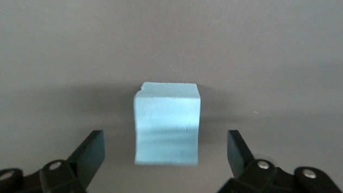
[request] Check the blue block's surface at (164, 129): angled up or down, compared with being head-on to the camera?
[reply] down
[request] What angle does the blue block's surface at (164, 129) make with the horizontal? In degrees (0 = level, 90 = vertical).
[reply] 1 degree
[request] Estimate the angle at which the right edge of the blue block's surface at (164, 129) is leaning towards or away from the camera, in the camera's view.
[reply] towards by 3 degrees
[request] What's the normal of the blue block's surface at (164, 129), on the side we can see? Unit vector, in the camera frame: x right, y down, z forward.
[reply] x=-0.02, y=0.29, z=-0.96
